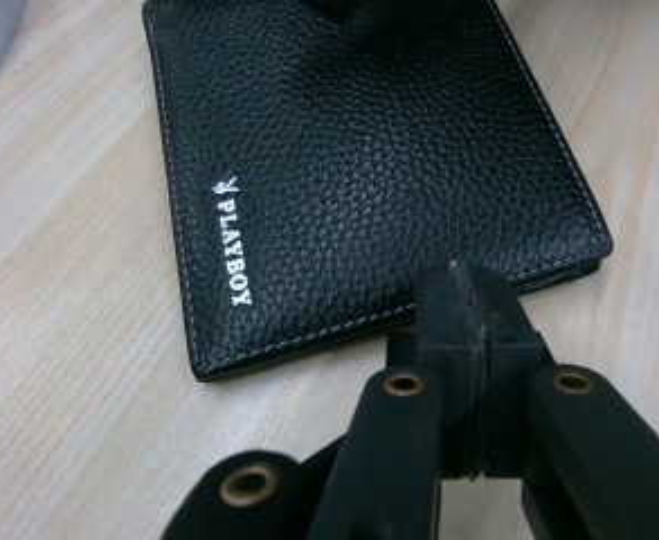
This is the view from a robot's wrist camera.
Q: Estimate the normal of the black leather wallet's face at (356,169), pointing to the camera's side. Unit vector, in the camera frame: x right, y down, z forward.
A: x=-0.18, y=-0.39, z=-0.90
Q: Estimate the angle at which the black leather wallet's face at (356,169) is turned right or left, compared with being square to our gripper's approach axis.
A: 1° left
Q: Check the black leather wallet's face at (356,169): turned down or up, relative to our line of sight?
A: up
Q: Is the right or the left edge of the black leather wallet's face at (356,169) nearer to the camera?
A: the right edge
